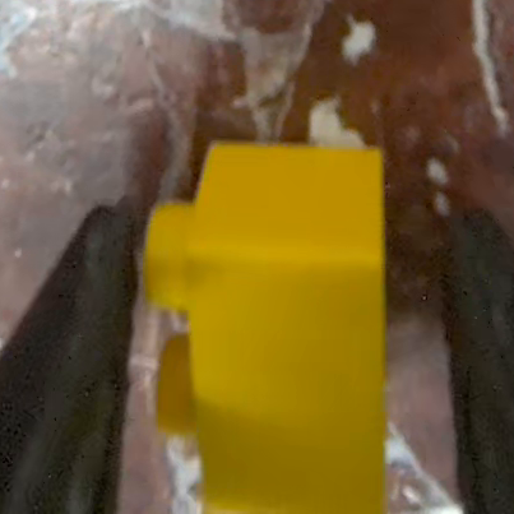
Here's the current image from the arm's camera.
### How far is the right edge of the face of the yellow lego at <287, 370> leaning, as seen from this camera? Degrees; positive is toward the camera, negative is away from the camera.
1

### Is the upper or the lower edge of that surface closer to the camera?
the upper edge

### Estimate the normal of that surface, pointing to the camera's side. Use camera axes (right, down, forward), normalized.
x=-0.04, y=0.65, z=-0.76

